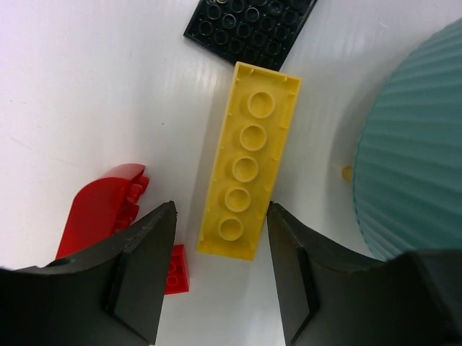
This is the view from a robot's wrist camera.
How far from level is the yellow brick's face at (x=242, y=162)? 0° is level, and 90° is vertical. 2°
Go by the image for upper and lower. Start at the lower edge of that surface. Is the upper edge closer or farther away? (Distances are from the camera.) closer
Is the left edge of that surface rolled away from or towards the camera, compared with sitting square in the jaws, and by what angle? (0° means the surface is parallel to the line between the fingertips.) 3° towards
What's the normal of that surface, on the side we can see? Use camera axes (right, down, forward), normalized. (0.04, 0.22, -0.97)
